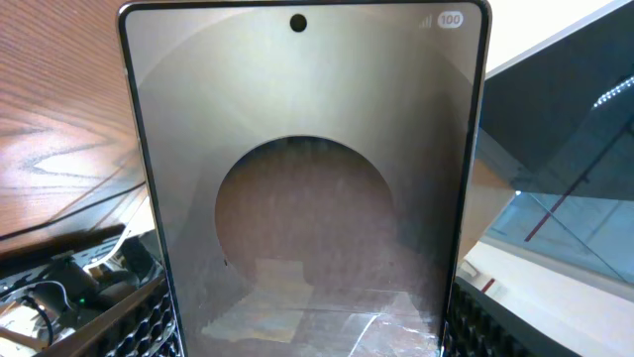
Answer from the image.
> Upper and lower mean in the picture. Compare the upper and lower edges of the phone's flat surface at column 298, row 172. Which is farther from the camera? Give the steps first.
Normal (right, down, forward): x=-0.04, y=0.32, z=-0.95
Result: lower
